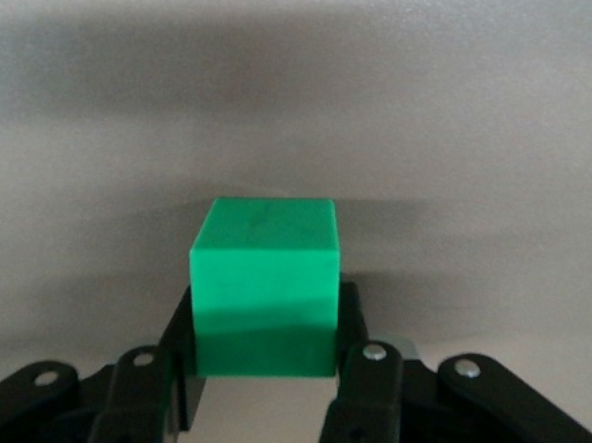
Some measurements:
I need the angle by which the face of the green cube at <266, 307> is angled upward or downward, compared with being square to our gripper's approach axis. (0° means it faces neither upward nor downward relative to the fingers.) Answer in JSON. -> {"direction": "down", "degrees": 3}
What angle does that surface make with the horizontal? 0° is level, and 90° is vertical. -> 3 deg
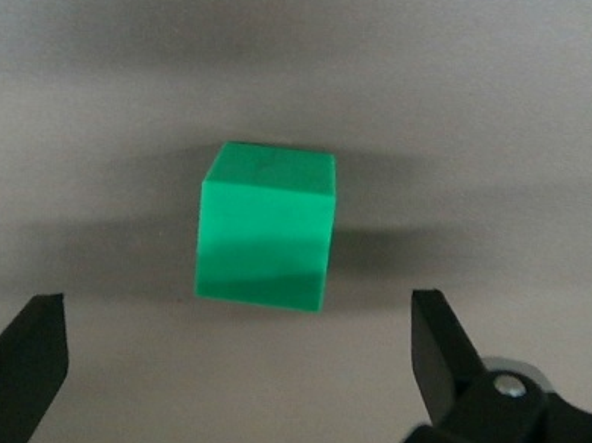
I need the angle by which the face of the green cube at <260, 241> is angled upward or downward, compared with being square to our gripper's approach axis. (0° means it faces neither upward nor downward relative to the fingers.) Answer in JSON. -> {"direction": "down", "degrees": 4}
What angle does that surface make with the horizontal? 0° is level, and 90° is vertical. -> 4 deg
